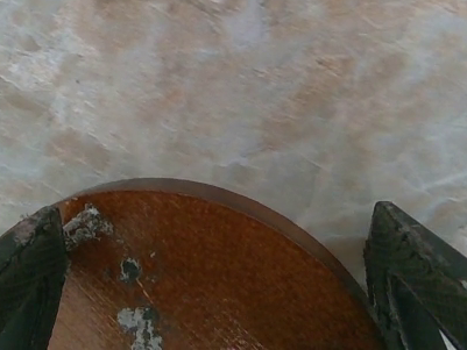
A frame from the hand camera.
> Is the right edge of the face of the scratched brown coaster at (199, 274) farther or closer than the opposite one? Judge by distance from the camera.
Closer
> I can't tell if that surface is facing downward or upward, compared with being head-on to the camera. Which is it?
Down
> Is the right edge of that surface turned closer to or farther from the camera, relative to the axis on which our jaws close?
Closer
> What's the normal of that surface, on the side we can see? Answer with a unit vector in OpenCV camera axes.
(-0.13, 0.19, -0.97)
